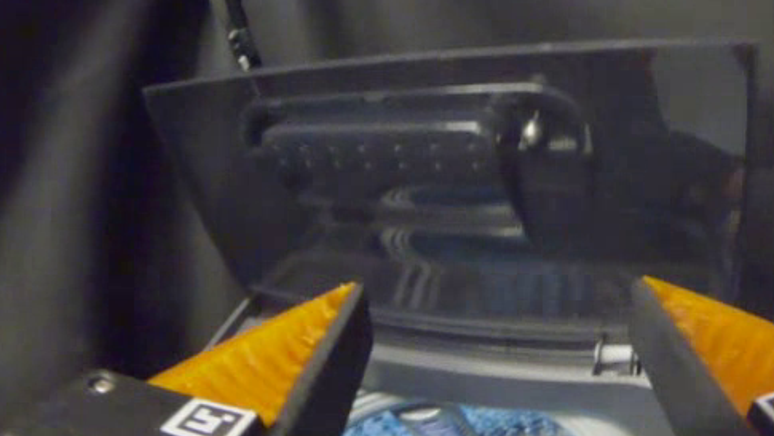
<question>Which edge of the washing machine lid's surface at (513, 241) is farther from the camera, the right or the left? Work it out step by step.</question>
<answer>Normal (right, down, forward): (-0.41, 0.65, -0.65)
Result: Left.</answer>
